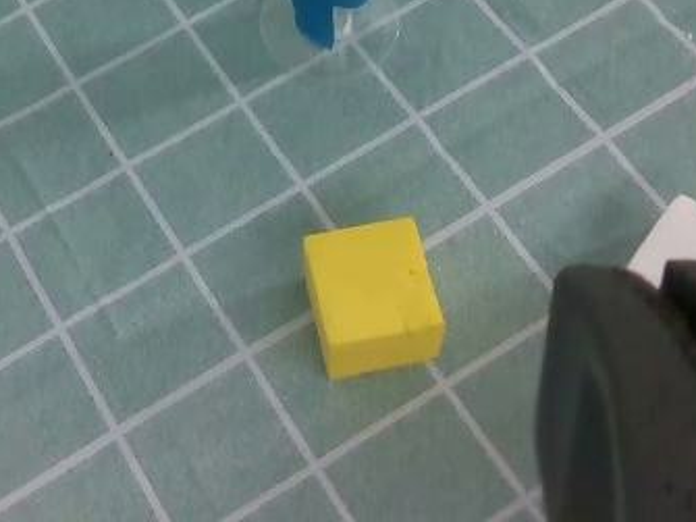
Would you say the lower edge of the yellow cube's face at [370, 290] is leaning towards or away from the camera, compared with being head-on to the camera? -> towards the camera
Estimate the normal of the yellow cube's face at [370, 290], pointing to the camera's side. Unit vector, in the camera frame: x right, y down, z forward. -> (0.01, -0.38, -0.93)
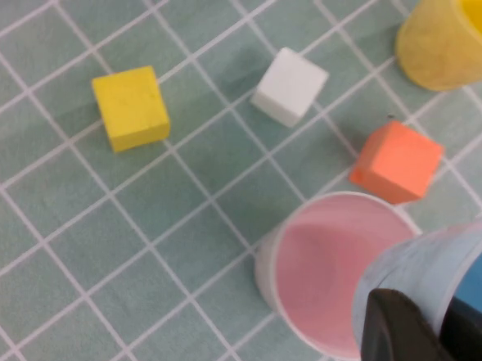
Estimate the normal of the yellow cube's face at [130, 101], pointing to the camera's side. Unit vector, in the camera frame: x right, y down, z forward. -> (0.17, -0.21, -0.96)
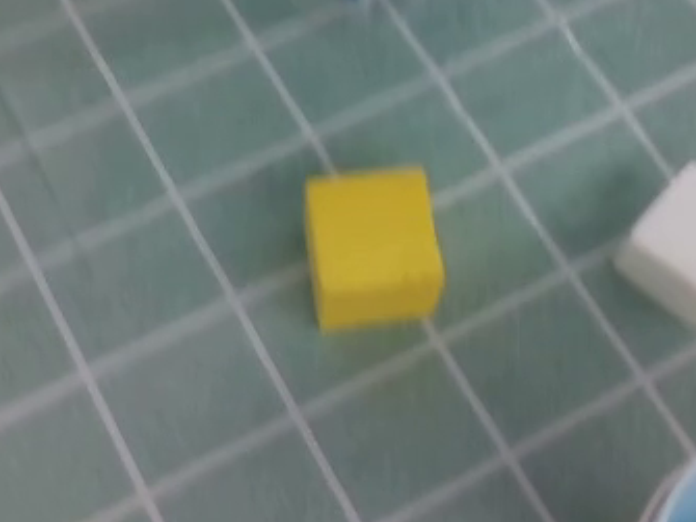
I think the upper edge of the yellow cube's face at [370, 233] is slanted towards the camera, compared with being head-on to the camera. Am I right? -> nope
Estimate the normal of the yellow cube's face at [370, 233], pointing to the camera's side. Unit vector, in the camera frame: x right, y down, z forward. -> (0.03, -0.39, -0.92)
